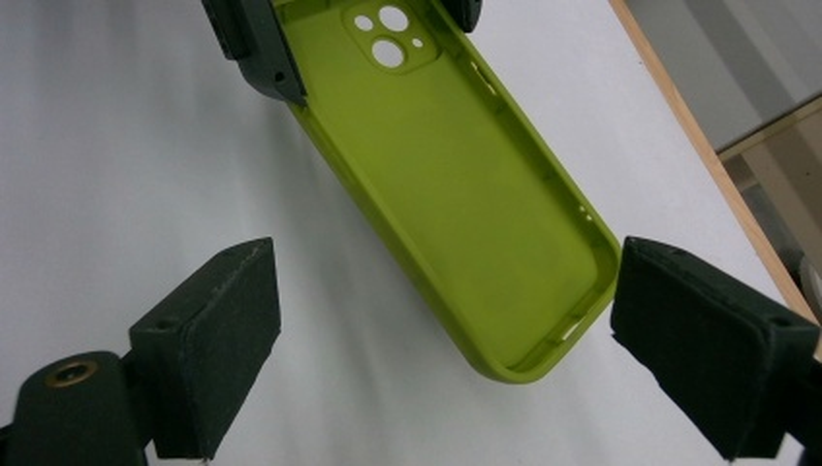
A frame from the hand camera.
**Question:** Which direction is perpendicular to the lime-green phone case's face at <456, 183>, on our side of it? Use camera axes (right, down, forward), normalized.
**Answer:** x=0.32, y=-0.29, z=-0.90

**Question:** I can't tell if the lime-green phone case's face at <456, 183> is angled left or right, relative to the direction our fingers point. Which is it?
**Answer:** right

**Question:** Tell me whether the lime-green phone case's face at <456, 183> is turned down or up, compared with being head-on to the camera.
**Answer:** up

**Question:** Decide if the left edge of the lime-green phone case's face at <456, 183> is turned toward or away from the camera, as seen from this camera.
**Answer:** toward the camera

